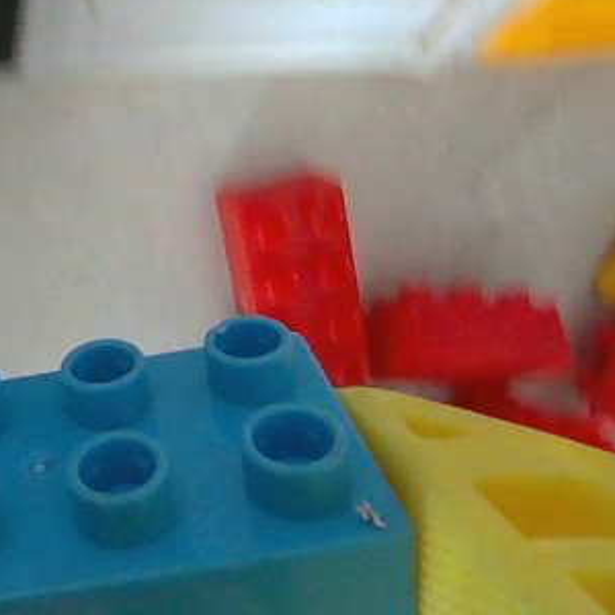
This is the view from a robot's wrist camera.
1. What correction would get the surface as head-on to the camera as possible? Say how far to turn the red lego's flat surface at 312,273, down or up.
turn it up by 16 degrees
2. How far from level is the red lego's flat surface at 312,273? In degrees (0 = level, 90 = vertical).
6 degrees
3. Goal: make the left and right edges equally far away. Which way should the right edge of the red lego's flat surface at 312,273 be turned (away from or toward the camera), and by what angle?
turn it toward the camera by 20 degrees
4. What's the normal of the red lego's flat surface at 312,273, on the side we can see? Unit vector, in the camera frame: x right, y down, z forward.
(0.32, 0.30, -0.90)
